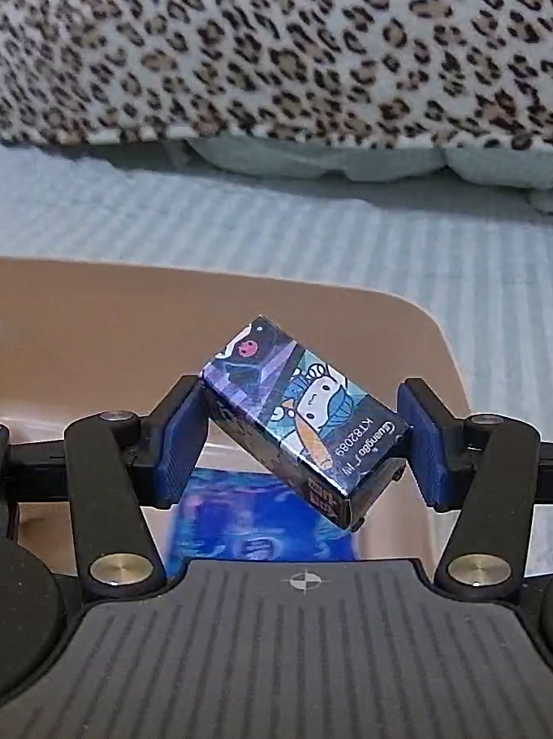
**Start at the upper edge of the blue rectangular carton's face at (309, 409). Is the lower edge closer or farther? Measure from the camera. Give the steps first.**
Normal (right, down, forward): [-0.09, -0.47, -0.88]
Result: closer

